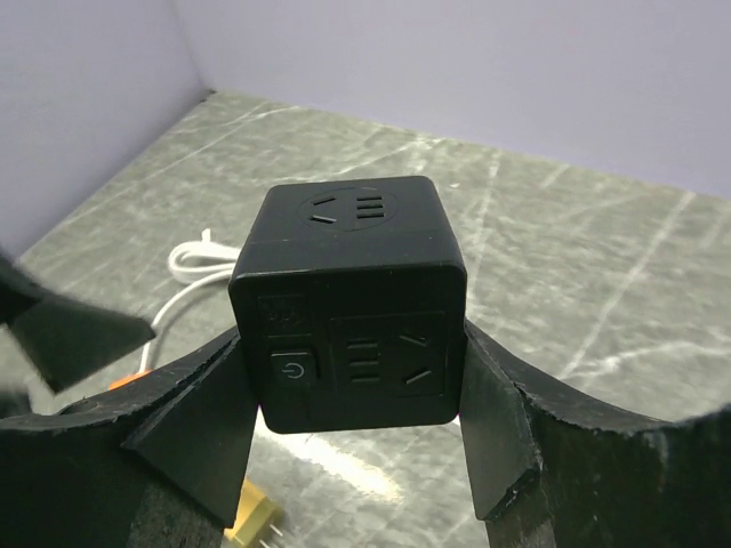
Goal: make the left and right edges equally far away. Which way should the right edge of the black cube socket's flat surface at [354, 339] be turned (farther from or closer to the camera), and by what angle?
turn it farther from the camera by 1 degree
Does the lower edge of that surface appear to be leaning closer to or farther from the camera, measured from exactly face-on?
farther from the camera
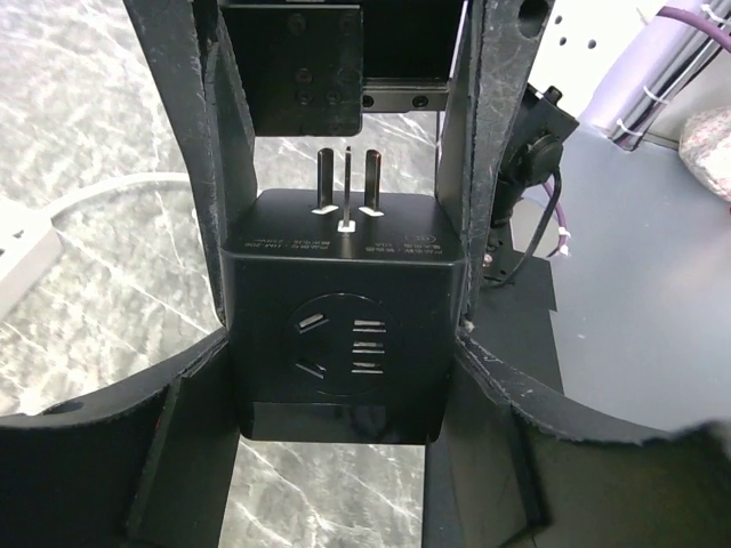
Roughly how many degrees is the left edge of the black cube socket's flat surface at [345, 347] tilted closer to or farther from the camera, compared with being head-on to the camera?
farther from the camera by 3 degrees
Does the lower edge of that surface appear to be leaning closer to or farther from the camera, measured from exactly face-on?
farther from the camera
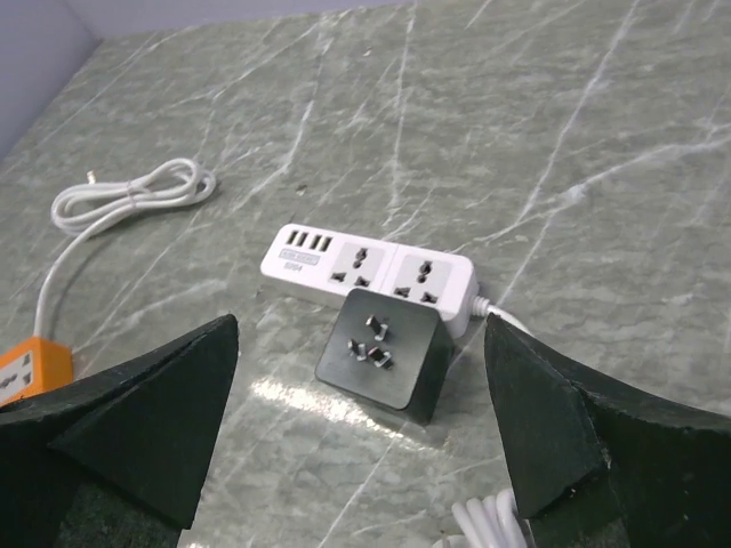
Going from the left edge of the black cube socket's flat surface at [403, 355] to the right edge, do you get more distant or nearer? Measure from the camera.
nearer
